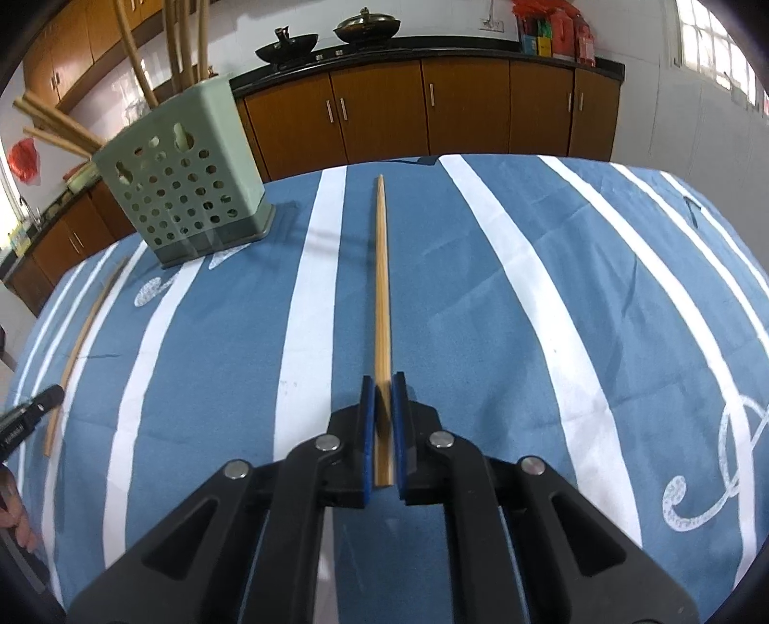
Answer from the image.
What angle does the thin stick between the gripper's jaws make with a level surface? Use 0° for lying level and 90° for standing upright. 1°
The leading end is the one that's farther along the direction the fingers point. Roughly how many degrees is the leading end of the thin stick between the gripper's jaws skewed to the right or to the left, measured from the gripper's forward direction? to the left by 1°
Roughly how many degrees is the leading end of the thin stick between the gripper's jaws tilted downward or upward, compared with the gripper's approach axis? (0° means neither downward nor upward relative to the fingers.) upward by 34°
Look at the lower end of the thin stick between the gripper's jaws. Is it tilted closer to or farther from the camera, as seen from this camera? closer to the camera
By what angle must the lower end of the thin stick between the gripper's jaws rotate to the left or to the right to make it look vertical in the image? turn it to the left by 1°
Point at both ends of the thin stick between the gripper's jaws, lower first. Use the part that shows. <384, 485> and <381, 175>
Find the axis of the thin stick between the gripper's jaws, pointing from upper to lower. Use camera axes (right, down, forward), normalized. (0.01, 0.76, -0.65)
